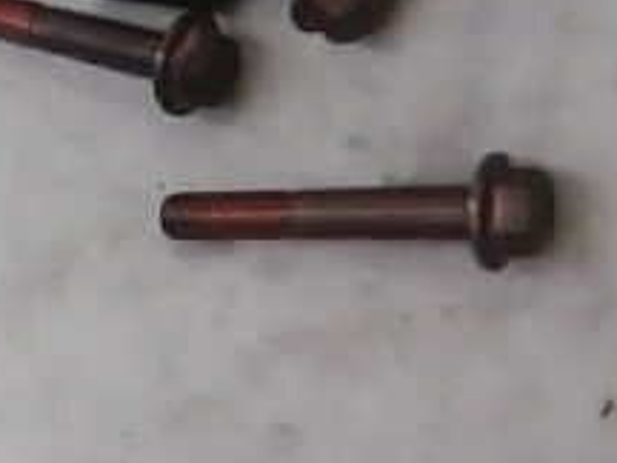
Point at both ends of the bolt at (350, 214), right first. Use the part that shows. (556, 210) and (161, 217)
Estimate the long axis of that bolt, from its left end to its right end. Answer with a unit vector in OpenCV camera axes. x=0.90, y=0.00, z=-0.44
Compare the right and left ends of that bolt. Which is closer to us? The right end
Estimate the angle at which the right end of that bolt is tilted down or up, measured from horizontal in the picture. Up by 1°
